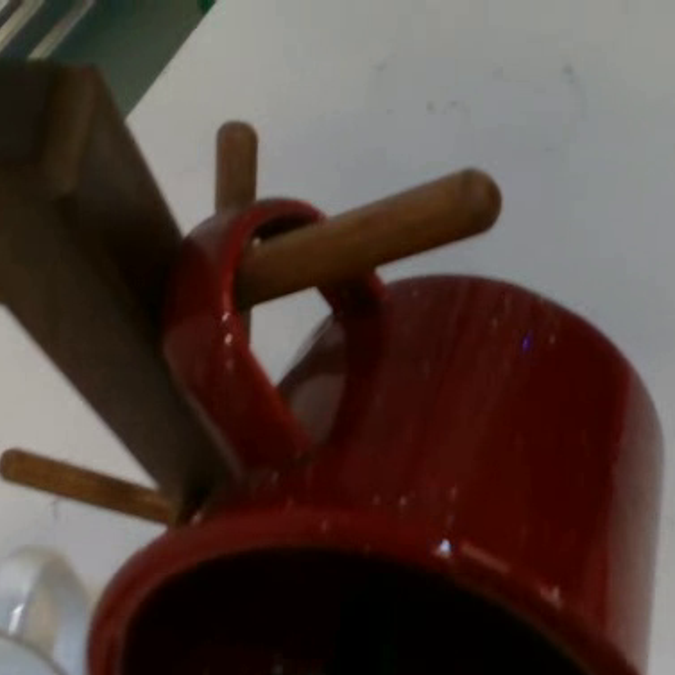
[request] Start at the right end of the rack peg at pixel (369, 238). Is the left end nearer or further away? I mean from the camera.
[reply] further away
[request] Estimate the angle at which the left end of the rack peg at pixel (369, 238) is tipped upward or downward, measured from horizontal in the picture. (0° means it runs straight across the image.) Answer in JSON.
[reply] {"direction": "down", "degrees": 19}
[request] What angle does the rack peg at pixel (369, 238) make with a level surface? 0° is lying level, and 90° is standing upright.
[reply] 31°
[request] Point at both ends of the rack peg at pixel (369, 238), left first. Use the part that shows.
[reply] (238, 283) and (500, 193)
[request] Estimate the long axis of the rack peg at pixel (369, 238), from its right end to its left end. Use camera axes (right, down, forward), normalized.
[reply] x=-0.74, y=0.21, z=0.64
